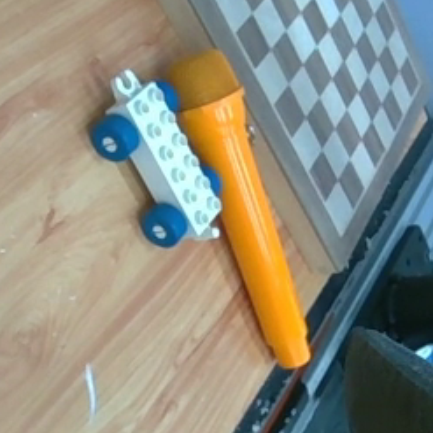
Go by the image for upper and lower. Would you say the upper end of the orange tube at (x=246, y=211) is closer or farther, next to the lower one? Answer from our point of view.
Closer
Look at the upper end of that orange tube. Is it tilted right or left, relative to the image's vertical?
Left
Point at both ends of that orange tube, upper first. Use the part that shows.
(x=193, y=56) and (x=298, y=367)
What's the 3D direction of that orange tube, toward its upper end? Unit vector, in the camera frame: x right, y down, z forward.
x=-0.31, y=-0.89, z=-0.34
